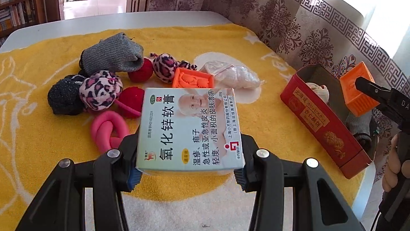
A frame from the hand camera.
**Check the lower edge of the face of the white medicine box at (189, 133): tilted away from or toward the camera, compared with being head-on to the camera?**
toward

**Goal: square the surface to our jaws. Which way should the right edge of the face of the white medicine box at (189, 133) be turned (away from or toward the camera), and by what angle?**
turn it 1° toward the camera

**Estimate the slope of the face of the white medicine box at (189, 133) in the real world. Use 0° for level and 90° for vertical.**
17°

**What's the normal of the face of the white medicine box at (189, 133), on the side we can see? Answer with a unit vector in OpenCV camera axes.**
(0.11, -0.39, -0.91)

